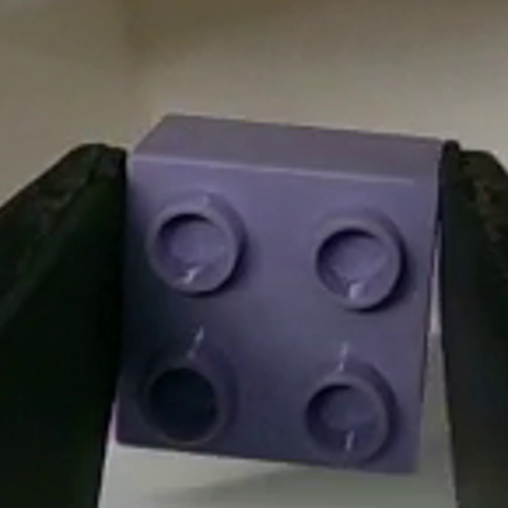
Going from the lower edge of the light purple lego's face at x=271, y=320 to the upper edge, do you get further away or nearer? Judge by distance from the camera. nearer
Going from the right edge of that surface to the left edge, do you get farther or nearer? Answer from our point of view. farther
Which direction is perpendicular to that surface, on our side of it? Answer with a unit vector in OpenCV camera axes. [-0.15, 0.30, -0.94]
